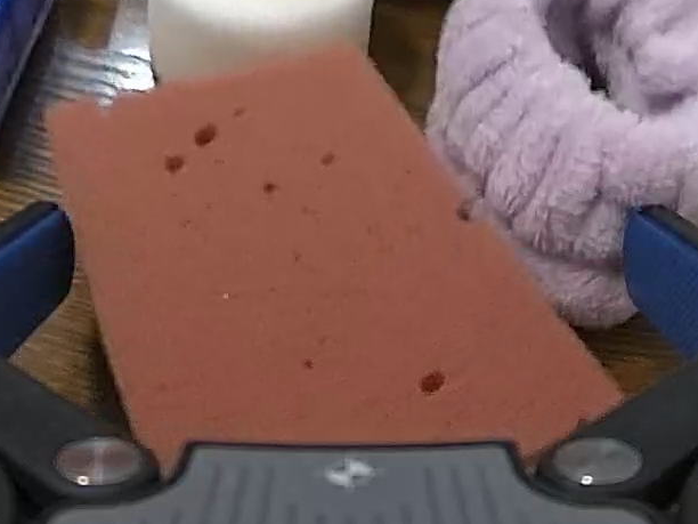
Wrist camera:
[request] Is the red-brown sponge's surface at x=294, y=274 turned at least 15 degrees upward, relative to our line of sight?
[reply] Yes
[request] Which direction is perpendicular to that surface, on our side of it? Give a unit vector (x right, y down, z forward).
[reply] x=0.03, y=-0.55, z=-0.83
